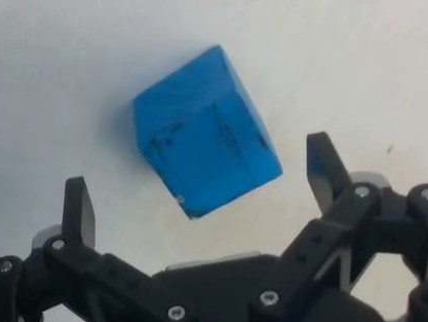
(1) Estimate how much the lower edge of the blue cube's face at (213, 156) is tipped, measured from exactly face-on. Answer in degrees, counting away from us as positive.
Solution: 28
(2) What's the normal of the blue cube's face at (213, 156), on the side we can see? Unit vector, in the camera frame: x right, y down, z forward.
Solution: (0.11, 0.47, -0.87)
